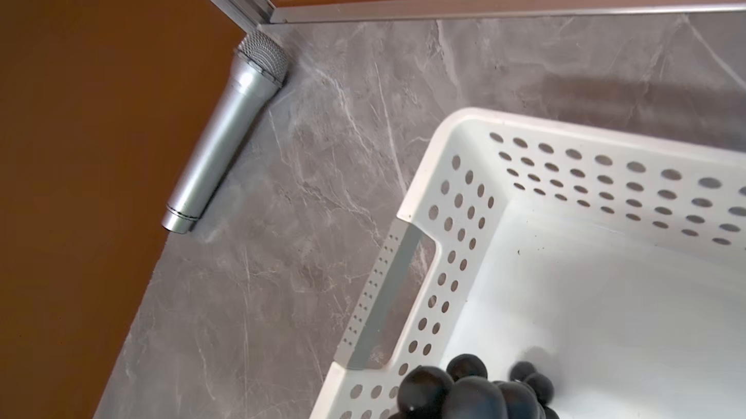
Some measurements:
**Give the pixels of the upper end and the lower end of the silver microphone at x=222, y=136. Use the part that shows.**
x=272, y=39 and x=173, y=232

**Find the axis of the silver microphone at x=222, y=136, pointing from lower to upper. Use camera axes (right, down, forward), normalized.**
[0.55, -0.82, -0.16]

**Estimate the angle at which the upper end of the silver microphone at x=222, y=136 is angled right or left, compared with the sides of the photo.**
Right by 27°

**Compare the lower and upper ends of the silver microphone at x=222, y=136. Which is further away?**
The lower end

